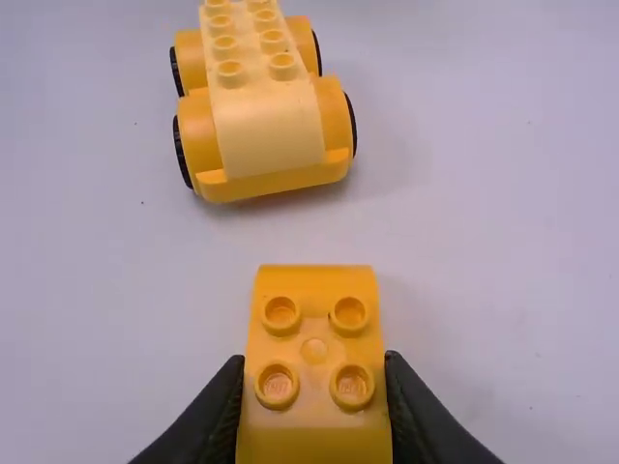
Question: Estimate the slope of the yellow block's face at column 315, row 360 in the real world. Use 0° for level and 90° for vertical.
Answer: 1 degree

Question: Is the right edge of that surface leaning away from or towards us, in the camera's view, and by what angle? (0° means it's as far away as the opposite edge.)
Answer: 0 degrees

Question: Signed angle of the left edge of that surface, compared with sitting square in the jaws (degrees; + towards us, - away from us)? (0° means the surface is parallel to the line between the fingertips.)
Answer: 0

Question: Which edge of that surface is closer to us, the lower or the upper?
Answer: Lower

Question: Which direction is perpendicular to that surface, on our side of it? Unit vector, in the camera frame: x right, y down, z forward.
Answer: x=-0.02, y=-0.59, z=-0.81

